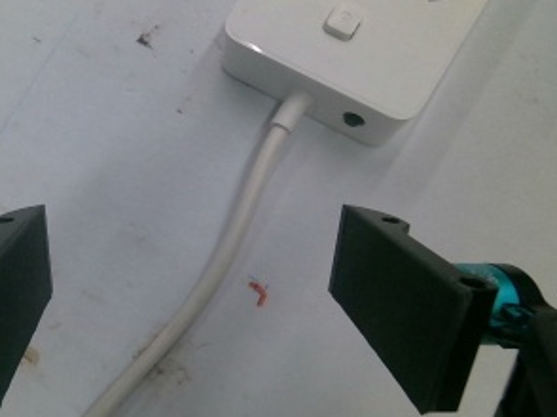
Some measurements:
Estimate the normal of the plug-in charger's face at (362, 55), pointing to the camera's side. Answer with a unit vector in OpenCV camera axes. (0.15, -0.19, -0.97)
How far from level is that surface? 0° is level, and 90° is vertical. 1 degree
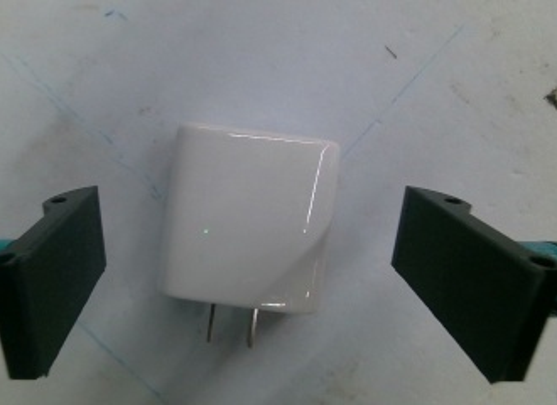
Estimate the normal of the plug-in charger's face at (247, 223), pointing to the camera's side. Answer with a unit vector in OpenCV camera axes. (0.14, -0.01, -0.99)
